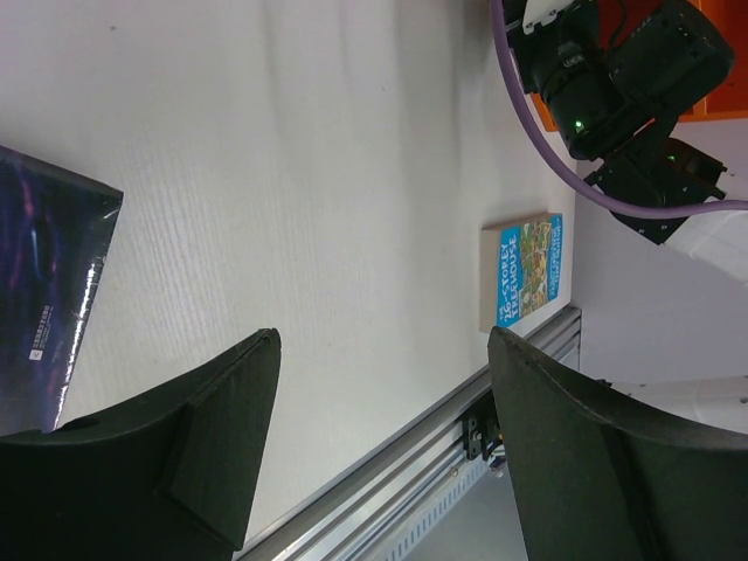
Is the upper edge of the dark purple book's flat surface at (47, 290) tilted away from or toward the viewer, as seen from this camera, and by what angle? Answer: 2 degrees toward
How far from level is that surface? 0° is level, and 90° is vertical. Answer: 7 degrees
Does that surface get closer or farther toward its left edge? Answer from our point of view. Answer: closer
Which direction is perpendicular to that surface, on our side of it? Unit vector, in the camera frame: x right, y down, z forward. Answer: [0.73, 0.02, -0.68]
